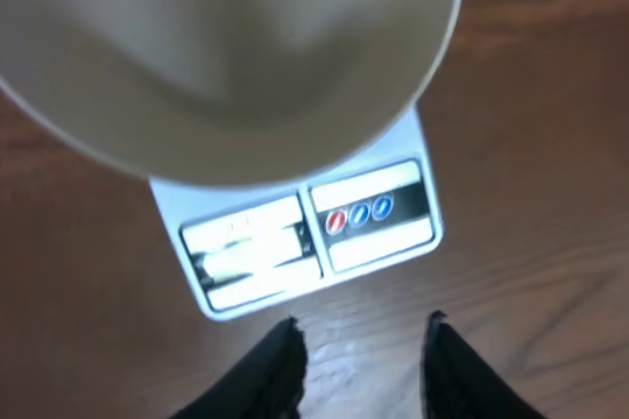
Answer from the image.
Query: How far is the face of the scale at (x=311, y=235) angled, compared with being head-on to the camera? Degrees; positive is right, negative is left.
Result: 5
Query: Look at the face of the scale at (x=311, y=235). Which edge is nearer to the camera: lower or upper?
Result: upper
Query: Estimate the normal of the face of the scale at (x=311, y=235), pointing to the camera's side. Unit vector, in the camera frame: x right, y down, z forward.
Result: [0.08, 0.21, -0.97]
